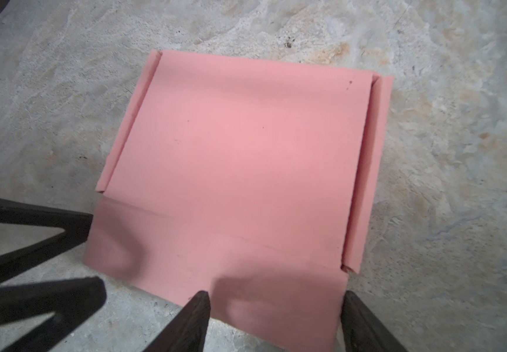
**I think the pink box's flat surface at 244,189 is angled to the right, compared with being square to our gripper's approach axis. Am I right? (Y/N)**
N

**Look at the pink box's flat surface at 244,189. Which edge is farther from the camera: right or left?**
Left.

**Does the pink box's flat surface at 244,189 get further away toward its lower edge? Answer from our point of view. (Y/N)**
N

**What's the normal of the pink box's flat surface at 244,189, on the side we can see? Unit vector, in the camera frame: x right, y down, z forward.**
(-0.26, -0.28, -0.92)

